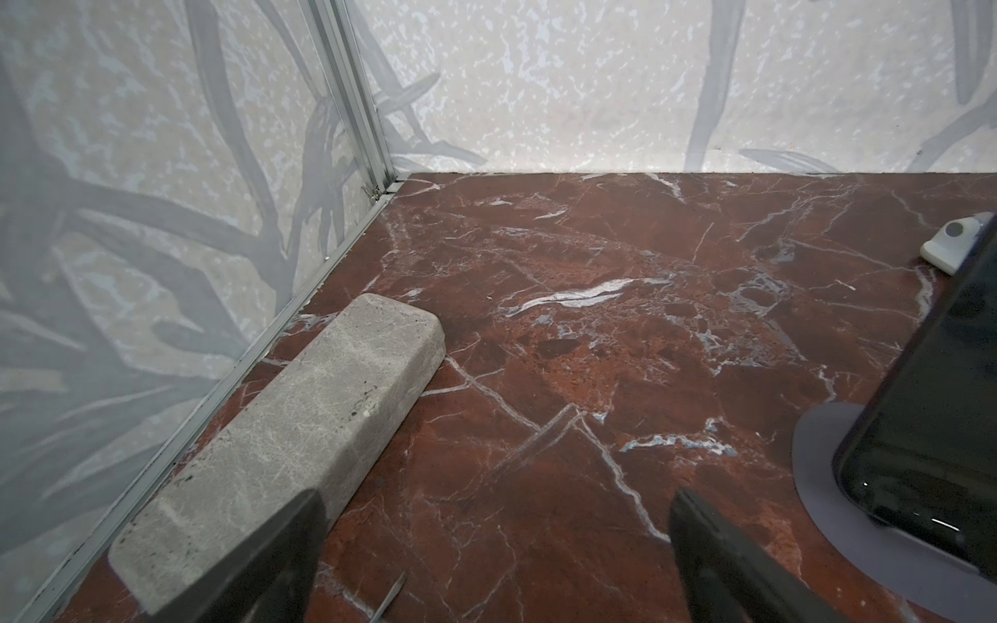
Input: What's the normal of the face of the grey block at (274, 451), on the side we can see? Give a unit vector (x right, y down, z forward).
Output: [-0.08, -0.70, -0.71]
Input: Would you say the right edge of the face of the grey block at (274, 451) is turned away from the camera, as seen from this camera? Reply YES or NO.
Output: NO
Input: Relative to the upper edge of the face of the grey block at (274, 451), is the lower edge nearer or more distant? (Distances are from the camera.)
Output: nearer
